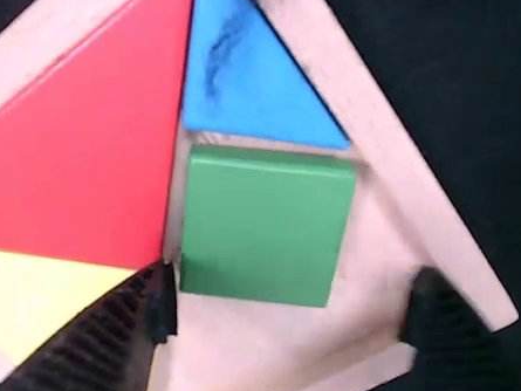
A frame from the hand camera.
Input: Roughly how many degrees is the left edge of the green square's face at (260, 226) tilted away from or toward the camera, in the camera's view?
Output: 3° toward the camera.
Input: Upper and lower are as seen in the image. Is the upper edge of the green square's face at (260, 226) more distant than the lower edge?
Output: No.
